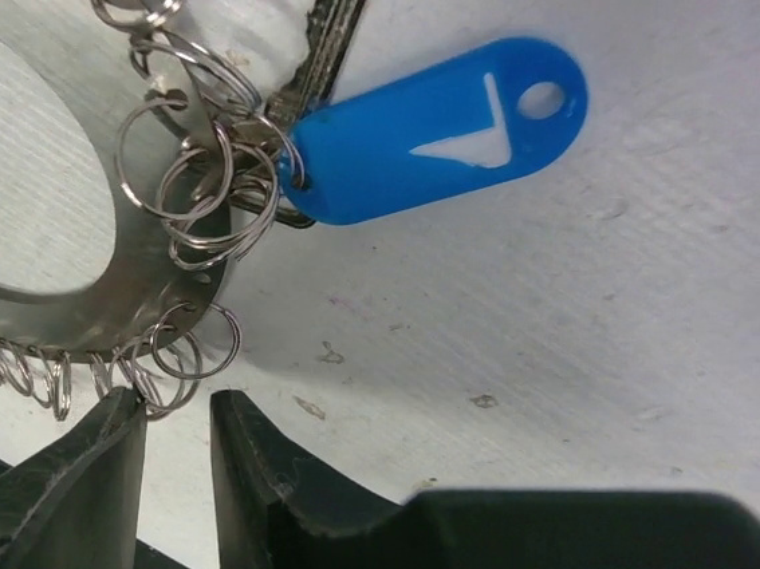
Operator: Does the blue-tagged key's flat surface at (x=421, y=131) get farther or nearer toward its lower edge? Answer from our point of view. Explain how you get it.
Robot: Normal (right, down, forward): [-0.08, 0.59, -0.80]
Result: Farther
